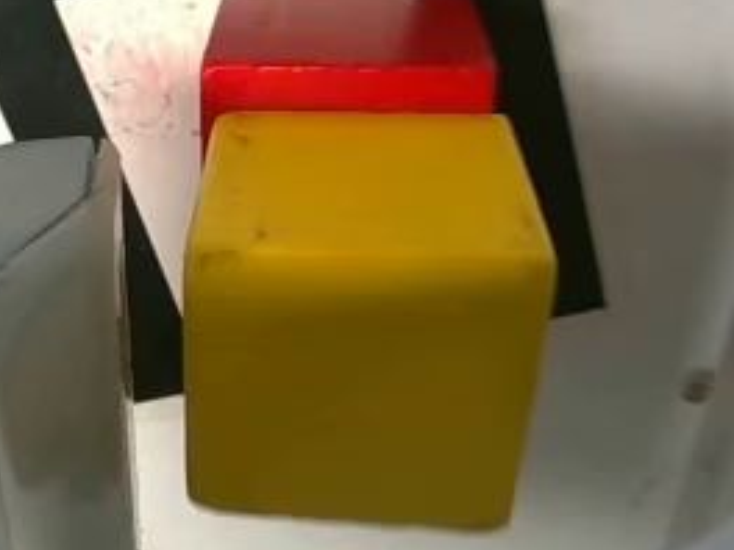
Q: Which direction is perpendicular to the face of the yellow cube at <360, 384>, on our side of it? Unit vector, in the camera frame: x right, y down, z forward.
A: x=0.03, y=0.48, z=-0.88
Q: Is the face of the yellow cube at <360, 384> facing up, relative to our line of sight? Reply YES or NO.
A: NO
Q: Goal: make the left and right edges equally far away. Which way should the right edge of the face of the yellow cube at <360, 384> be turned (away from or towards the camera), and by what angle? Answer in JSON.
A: {"turn": "towards", "degrees": 1}
